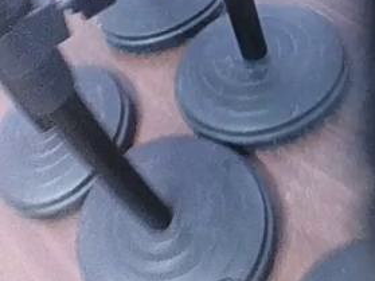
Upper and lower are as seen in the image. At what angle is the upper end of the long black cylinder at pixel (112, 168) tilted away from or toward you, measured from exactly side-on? toward me by 46 degrees
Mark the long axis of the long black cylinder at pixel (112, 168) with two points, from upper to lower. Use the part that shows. (61, 105) and (167, 226)
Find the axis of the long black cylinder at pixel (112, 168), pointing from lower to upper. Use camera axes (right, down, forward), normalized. x=-0.36, y=-0.57, z=-0.74
